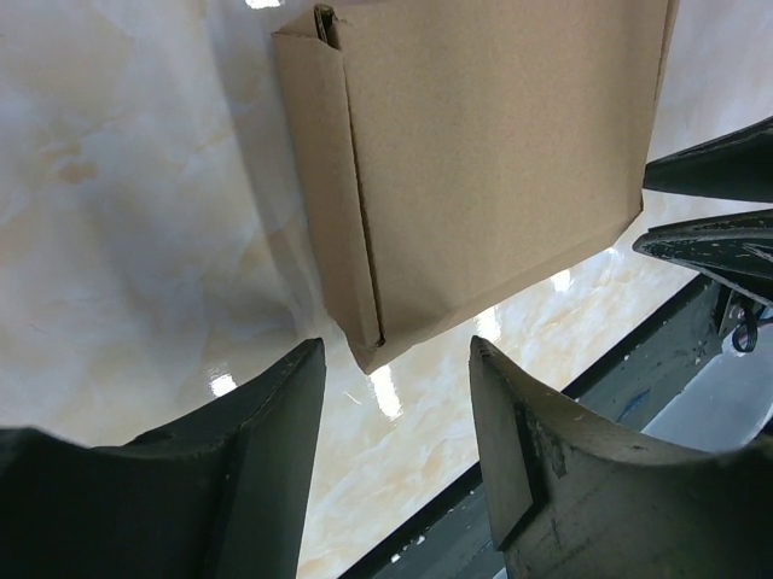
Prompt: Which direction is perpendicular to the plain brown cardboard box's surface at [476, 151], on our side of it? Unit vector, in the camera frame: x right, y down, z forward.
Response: [0.55, 0.37, -0.75]

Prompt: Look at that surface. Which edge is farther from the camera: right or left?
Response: Right

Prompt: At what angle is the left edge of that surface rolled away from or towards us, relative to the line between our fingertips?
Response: Towards by 35 deg

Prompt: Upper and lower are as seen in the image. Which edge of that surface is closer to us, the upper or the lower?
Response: Upper

